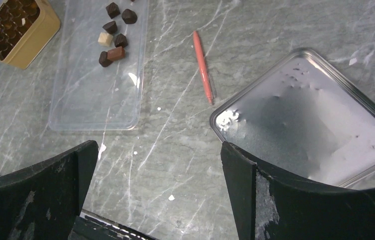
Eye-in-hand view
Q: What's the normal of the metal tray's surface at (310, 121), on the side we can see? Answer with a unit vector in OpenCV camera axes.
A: (-0.32, -0.17, -0.93)
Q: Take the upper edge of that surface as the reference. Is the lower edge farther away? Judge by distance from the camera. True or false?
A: false
